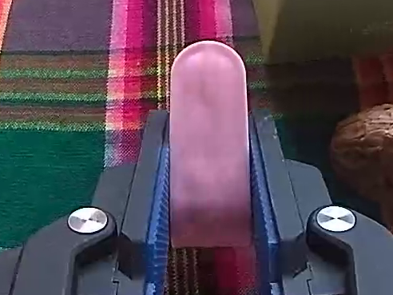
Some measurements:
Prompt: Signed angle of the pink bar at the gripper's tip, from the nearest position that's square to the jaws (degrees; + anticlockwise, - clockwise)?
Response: 1

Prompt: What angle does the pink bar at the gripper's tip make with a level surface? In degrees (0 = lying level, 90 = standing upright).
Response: 9°

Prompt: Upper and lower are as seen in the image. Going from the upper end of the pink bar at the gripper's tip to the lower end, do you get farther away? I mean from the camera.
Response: no

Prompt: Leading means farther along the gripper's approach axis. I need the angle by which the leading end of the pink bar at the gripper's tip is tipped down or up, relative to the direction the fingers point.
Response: up by 46°

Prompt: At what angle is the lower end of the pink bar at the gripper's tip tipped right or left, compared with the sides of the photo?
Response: right by 1°

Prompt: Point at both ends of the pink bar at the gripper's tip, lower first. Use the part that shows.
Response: (211, 247) and (207, 41)

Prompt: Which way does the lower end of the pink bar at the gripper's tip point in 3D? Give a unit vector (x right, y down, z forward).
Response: (0.01, 0.98, -0.20)

